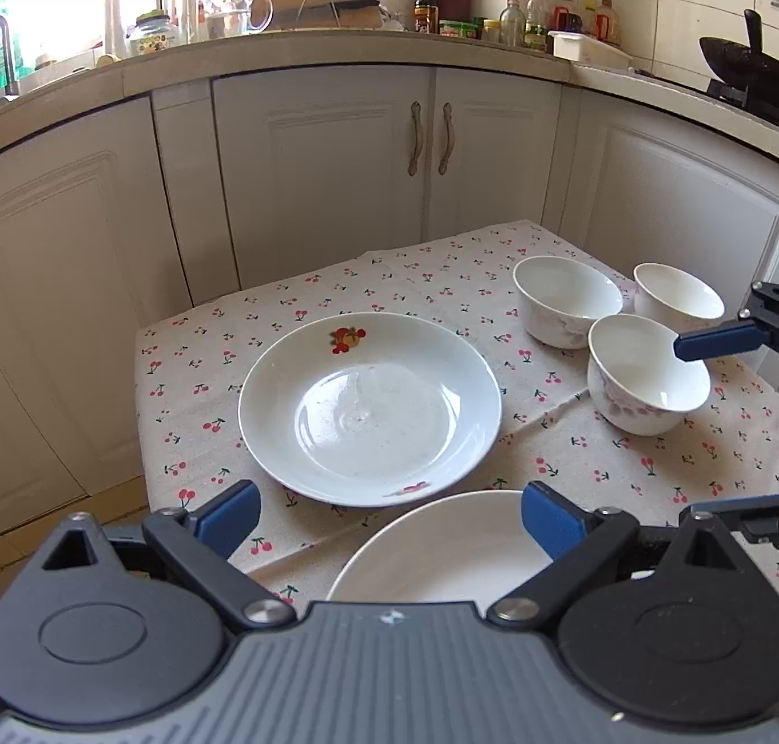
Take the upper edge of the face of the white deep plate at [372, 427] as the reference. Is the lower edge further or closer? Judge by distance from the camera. closer
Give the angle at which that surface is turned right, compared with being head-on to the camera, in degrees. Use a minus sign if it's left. -3
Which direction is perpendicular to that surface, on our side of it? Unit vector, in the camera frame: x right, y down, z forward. [-0.01, -0.74, -0.67]
